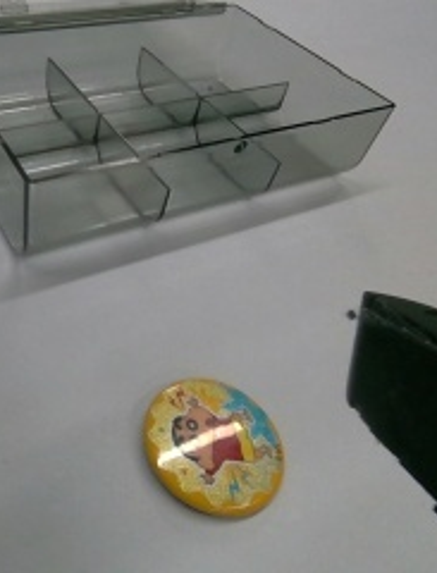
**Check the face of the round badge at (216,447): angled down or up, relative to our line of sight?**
up

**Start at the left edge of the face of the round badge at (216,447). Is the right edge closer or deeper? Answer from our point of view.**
deeper

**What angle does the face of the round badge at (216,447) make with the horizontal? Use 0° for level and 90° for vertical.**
1 degree

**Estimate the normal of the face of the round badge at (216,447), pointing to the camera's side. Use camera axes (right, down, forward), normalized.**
x=0.29, y=-0.65, z=-0.70

